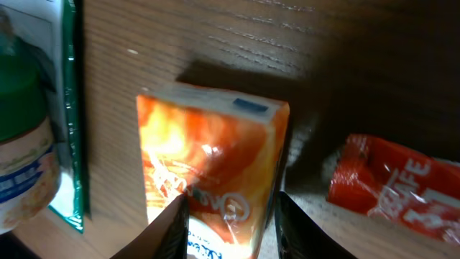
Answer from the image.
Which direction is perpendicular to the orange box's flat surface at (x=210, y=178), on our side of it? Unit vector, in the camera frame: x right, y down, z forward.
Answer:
(-0.36, 0.35, -0.86)
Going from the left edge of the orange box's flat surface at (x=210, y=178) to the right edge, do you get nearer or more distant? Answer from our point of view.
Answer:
Nearer.
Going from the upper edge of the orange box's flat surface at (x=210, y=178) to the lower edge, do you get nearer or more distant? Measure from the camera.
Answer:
More distant.
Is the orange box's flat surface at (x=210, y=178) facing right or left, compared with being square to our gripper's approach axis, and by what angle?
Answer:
Left by 21 degrees.
